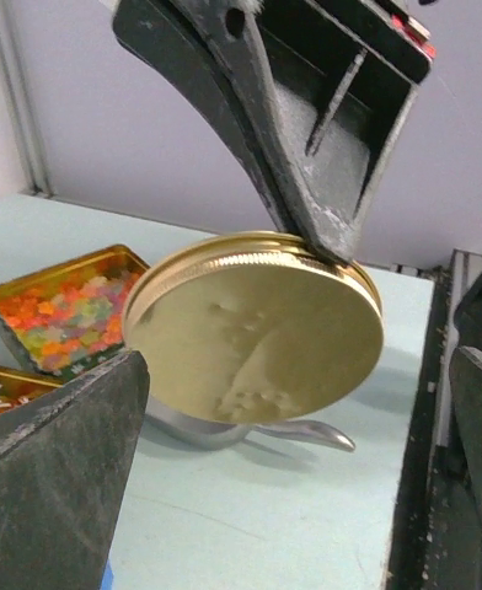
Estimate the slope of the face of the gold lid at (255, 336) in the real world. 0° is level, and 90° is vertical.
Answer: 82°
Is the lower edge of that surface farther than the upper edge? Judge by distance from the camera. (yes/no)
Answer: yes
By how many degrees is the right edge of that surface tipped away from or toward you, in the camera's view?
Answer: 8° away from me
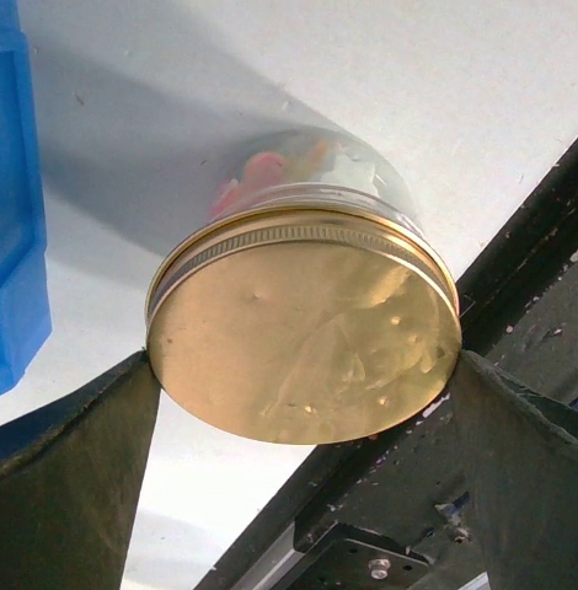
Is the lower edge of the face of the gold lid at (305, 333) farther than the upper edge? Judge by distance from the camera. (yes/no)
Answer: yes
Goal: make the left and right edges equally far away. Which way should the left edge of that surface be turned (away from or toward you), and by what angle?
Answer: turn it 1° toward me
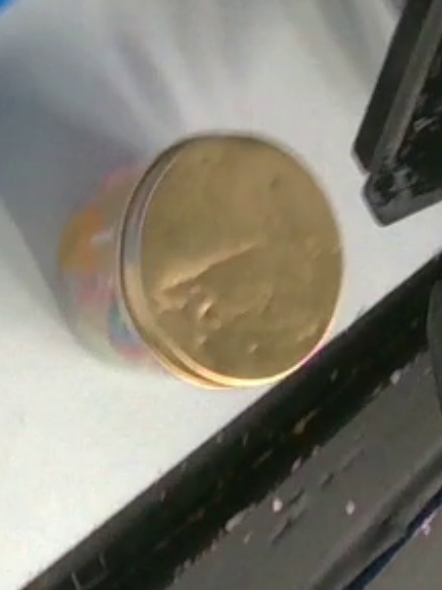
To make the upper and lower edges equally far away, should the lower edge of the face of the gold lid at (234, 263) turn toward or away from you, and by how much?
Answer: turn it 5° away from me
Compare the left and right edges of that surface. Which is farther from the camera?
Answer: the right edge
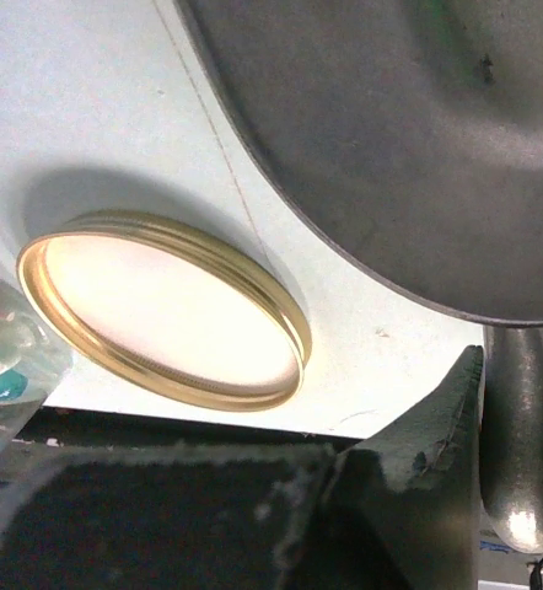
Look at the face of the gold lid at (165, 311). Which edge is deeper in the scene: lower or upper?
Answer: the lower edge
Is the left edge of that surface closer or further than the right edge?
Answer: further
